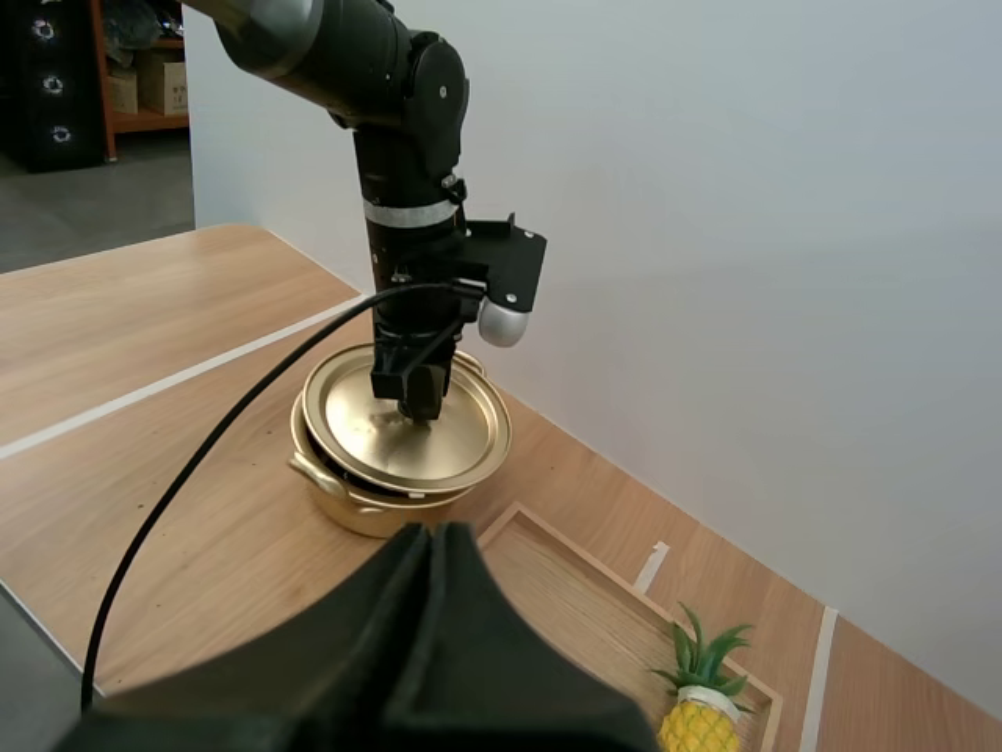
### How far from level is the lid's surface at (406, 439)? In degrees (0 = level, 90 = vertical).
5°

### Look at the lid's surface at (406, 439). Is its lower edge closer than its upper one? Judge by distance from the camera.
yes

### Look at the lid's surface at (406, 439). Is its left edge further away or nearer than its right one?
nearer

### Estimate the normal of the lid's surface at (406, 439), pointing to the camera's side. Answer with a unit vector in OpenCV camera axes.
x=0.37, y=-0.73, z=-0.58

